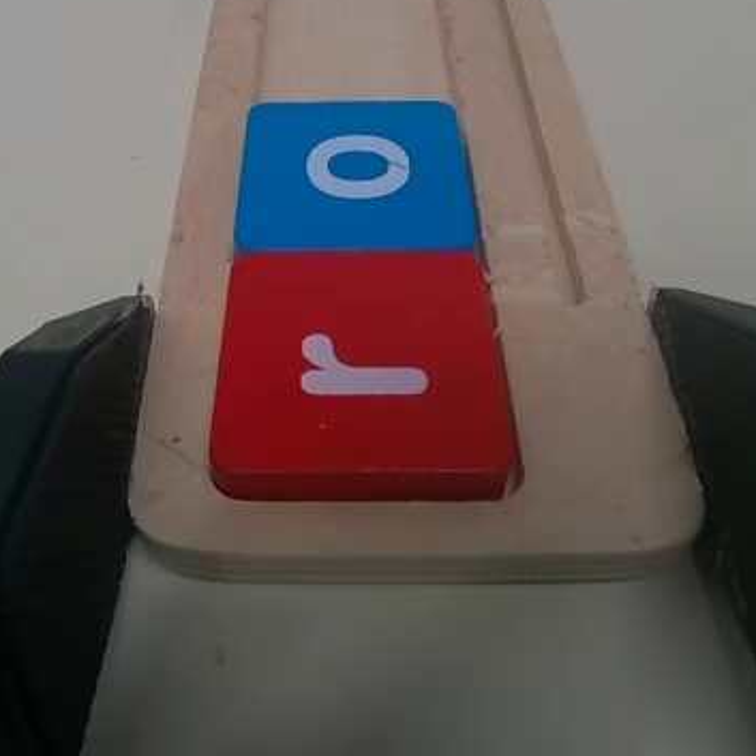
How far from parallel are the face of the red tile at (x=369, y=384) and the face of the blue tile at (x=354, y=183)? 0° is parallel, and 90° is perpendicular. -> 2°
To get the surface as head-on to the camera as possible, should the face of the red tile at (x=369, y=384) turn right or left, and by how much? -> 0°
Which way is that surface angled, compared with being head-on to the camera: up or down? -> up
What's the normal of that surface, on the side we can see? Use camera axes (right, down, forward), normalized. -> (0.01, -0.58, -0.81)
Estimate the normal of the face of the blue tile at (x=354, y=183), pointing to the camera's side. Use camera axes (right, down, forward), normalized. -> (0.00, -0.56, -0.83)
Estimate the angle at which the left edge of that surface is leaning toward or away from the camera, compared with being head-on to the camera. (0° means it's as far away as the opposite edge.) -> away by 2°
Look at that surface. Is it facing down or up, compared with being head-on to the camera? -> up
